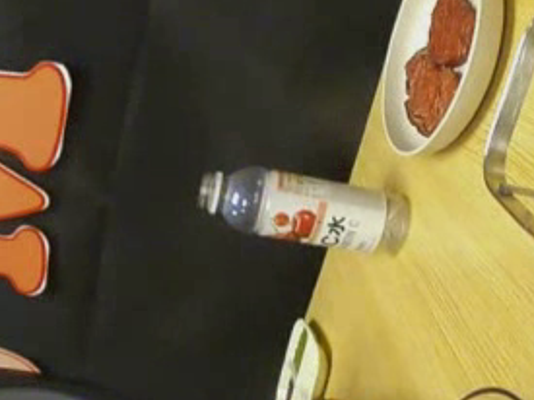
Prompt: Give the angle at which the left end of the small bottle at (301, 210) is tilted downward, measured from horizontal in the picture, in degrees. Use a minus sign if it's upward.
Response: -11

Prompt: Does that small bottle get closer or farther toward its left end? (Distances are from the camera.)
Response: Closer

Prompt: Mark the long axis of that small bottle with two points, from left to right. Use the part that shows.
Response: (198, 189) and (404, 230)

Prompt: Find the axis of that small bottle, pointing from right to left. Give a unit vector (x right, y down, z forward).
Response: x=-0.95, y=-0.22, z=-0.24

